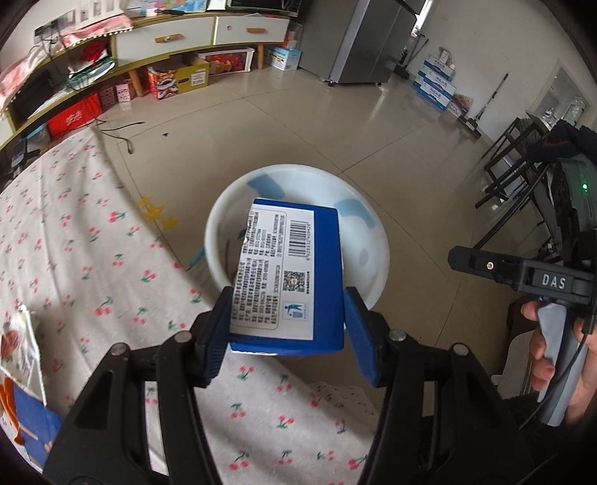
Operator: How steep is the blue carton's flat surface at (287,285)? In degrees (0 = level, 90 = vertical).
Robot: 8°.
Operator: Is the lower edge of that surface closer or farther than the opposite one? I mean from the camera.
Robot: Closer.
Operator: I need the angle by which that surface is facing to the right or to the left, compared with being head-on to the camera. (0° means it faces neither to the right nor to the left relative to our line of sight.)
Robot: Right by 6°.
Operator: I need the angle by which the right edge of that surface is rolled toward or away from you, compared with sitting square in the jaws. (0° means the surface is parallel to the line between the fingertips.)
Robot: Away by 5°.
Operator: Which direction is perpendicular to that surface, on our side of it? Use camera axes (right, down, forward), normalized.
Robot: (0.14, -0.53, -0.83)
